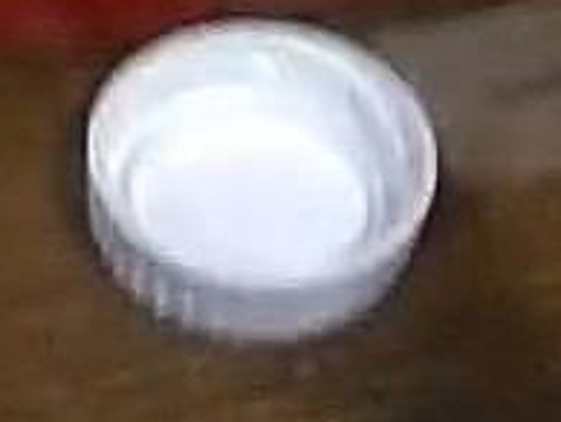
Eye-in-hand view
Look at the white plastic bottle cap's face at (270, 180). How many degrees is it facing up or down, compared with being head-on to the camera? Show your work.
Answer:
Normal (right, down, forward): (0.15, -0.60, -0.79)
Result: Up by 38°
